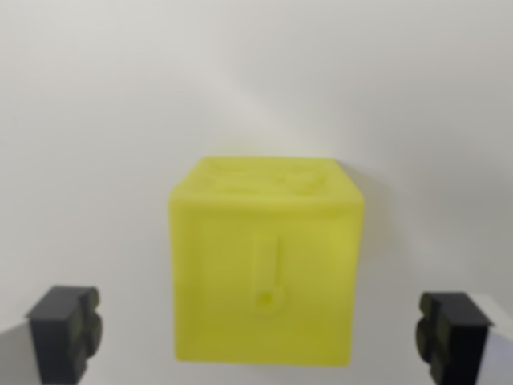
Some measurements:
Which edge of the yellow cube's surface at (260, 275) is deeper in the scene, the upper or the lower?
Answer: lower
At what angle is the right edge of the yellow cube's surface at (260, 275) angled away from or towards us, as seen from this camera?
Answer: 0 degrees
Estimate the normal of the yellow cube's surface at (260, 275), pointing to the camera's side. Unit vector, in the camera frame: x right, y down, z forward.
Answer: (-0.01, 0.21, -0.98)
